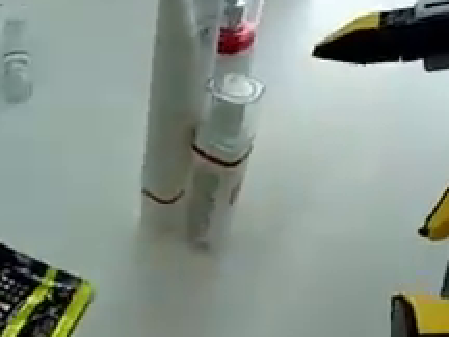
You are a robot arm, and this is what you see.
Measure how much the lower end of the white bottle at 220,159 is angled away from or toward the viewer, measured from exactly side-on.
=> away by 38°
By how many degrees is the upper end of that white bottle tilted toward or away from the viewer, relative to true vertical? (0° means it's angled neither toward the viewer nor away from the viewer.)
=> away by 4°
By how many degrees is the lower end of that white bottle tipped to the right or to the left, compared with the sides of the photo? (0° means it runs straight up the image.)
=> left by 13°
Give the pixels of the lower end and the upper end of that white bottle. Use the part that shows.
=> 199,245 and 239,73
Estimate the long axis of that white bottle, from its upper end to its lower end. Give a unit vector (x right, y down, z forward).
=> x=-0.18, y=0.77, z=0.61
